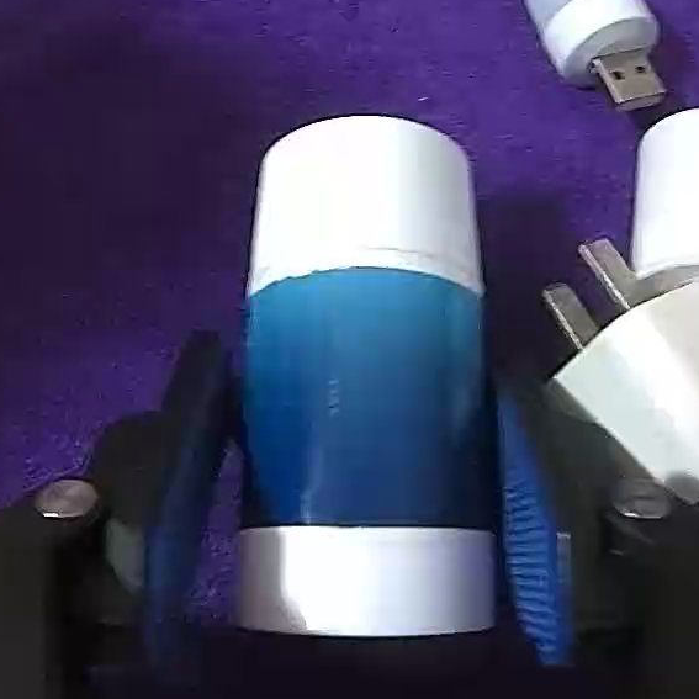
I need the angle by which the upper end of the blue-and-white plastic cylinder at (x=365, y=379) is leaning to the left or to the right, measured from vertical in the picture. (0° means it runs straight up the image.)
1° to the left
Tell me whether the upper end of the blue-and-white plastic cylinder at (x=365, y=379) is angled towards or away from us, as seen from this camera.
away from us
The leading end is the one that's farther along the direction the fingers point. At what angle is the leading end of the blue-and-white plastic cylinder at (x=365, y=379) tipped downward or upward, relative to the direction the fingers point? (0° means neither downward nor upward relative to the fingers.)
43° upward
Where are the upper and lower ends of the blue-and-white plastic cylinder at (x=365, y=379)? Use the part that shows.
(x=359, y=117) and (x=369, y=638)
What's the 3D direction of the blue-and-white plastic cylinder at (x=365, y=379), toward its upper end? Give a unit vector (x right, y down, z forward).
(-0.01, -0.95, 0.31)
